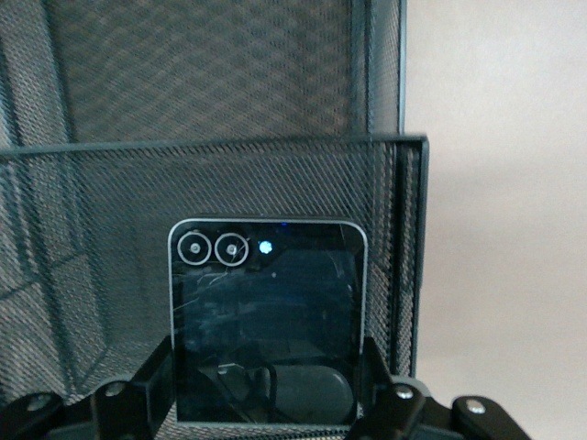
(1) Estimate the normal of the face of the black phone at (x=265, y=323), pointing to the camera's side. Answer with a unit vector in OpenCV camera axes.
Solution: [-0.01, 0.07, -1.00]
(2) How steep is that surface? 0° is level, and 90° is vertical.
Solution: 9 deg
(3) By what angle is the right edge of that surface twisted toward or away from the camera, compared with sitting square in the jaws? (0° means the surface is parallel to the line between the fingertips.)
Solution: toward by 1 deg
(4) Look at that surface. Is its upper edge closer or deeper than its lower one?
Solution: closer
